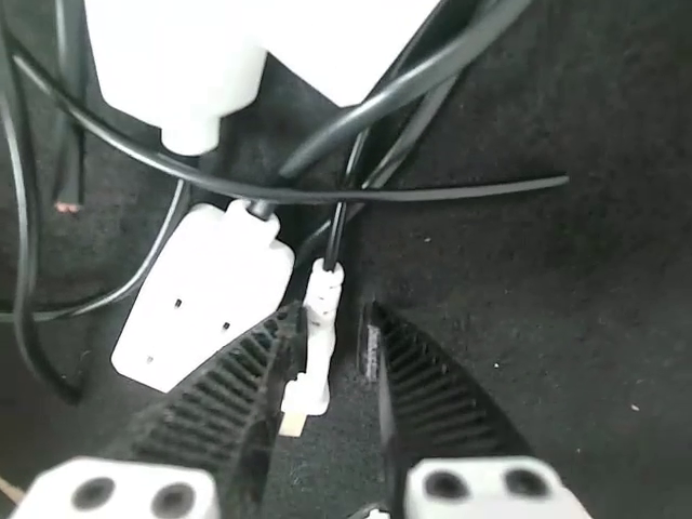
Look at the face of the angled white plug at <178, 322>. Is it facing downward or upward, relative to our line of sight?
downward
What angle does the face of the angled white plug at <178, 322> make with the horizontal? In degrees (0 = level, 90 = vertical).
9°
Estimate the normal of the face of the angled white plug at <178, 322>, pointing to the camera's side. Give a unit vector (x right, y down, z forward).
(-0.05, 0.37, -0.93)
